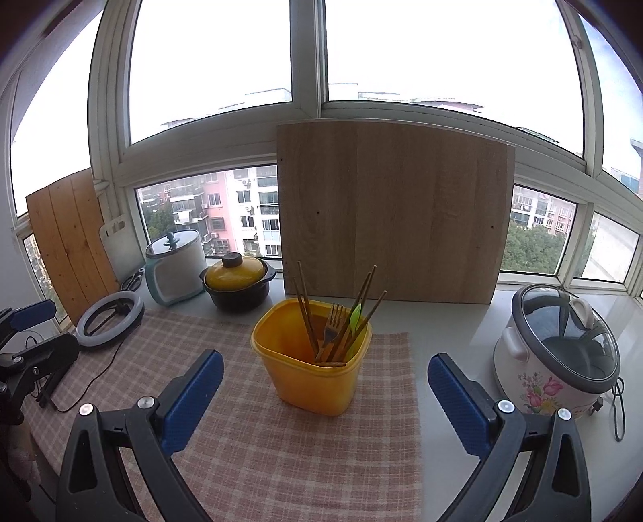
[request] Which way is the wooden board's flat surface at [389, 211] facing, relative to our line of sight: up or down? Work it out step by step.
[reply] Normal (right, down, forward): x=-0.16, y=0.35, z=-0.92
Result: Down.
